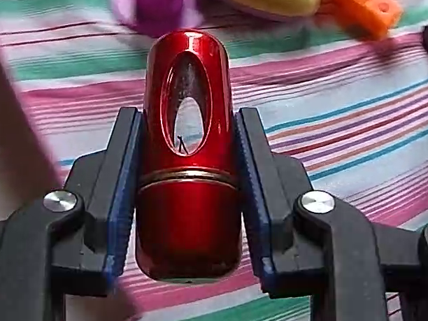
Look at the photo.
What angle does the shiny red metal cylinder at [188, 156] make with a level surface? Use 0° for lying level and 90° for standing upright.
0 degrees
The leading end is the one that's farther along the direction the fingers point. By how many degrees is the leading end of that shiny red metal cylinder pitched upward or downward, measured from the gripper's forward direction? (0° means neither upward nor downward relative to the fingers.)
up by 32 degrees
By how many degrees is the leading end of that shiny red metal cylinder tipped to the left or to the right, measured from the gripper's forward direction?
left by 2 degrees
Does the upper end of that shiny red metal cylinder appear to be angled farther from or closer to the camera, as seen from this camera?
farther
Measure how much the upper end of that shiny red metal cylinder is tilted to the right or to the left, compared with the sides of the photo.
left by 2 degrees
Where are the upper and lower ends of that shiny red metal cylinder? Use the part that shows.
[184, 30] and [192, 281]
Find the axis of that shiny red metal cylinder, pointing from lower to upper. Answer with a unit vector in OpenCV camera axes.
x=-0.06, y=-0.93, z=0.37
